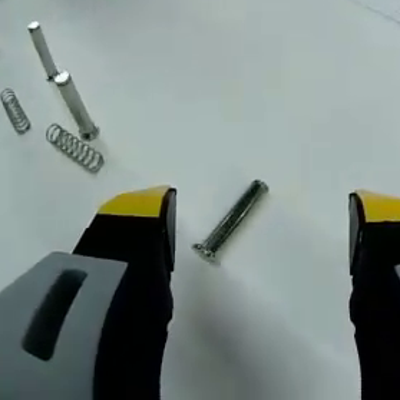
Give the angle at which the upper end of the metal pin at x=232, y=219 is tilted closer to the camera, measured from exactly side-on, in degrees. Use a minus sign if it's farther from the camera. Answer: -15
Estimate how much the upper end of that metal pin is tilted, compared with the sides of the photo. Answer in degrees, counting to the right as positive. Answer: 39
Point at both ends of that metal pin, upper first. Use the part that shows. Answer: x=262, y=181 and x=202, y=256
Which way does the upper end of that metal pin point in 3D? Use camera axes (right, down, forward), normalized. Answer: x=0.63, y=-0.73, z=0.24
